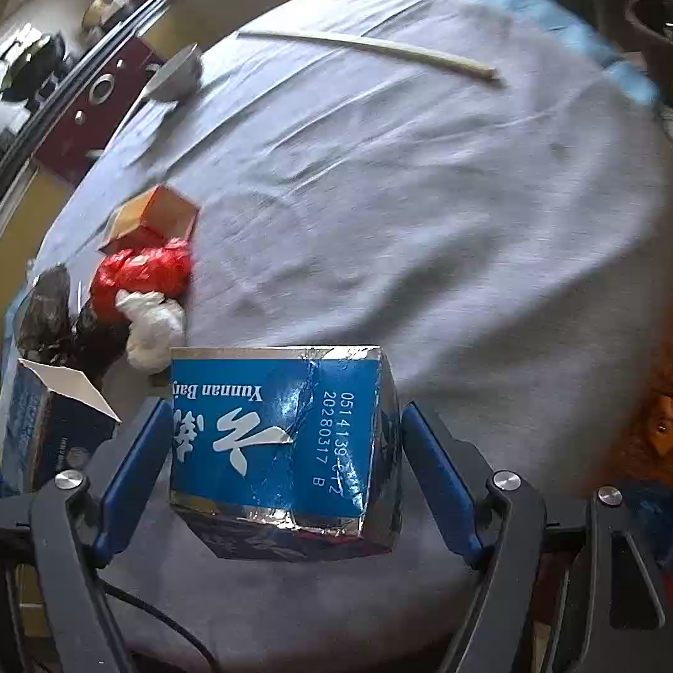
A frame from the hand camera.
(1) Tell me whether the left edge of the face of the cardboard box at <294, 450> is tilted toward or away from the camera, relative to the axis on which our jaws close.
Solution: away
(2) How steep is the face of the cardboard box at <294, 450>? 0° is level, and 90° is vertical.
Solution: 14°
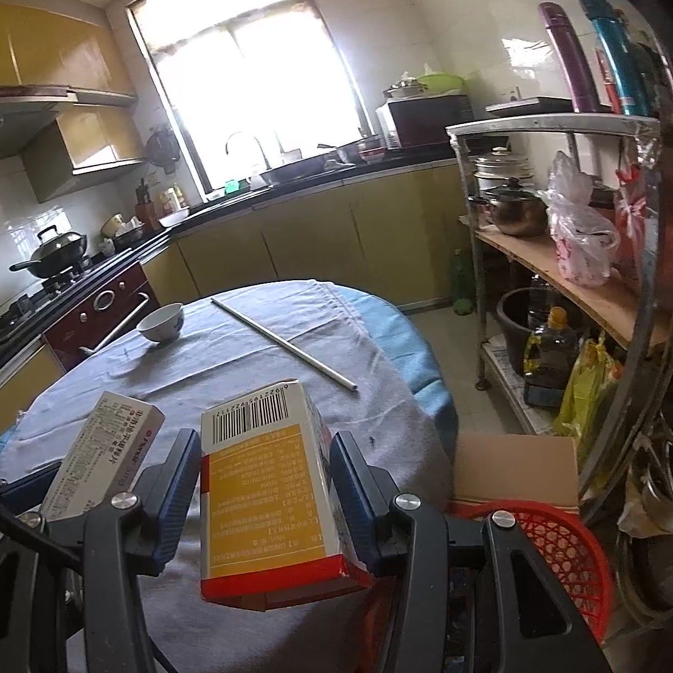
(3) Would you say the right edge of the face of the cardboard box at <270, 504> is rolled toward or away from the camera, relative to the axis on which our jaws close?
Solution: toward
